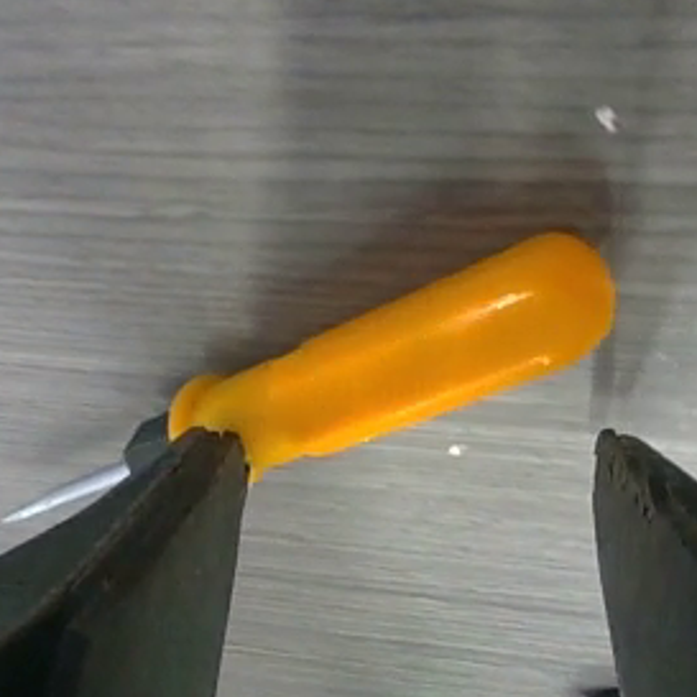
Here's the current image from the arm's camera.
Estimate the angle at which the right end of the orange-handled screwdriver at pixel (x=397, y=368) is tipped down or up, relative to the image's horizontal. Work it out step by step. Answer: Ends: right (x=613, y=285); left (x=176, y=453)
Result: 21° up.
